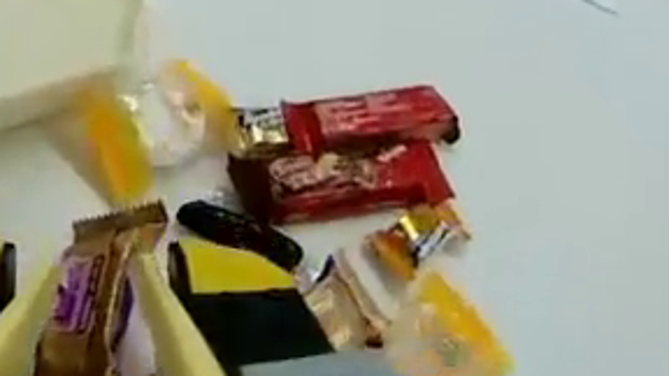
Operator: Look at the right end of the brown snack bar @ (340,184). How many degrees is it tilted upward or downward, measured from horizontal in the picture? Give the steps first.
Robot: Ends: right (451,170); left (228,192)
Result: up by 5 degrees
